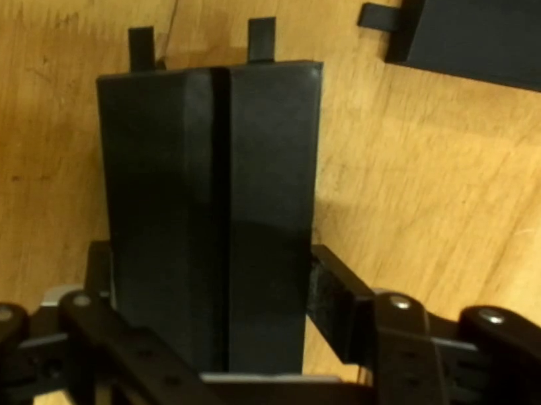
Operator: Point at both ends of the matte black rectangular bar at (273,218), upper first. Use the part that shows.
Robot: (278,62) and (267,376)
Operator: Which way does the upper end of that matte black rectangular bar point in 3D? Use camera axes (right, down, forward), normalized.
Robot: (0.03, -0.95, -0.32)
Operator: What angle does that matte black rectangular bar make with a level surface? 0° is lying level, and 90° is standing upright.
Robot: 5 deg
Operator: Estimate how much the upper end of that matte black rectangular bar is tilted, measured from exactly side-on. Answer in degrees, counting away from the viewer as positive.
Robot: -23
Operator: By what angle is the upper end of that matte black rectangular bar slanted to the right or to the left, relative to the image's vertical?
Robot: right by 2 deg
